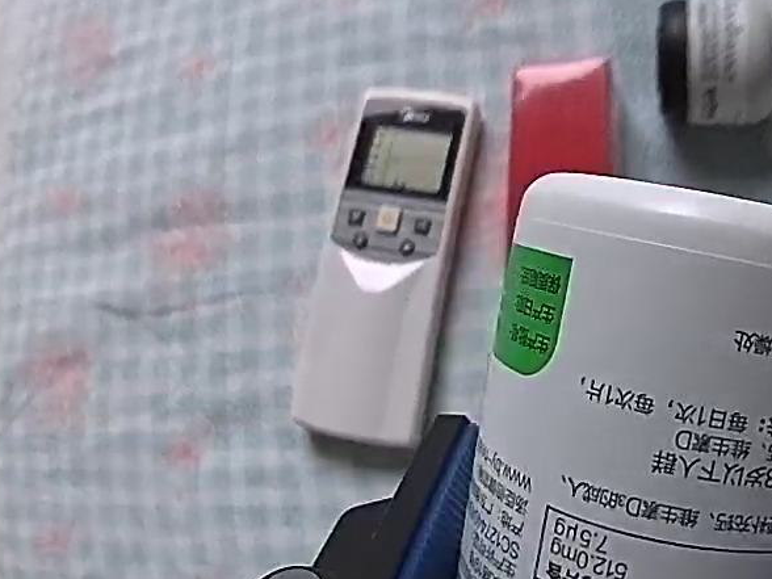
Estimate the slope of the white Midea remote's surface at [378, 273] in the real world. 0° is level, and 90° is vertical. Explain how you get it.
Normal (right, down, forward): (-0.32, -0.24, -0.92)
Up: (-0.33, -0.27, -0.90)
Result: 2 degrees
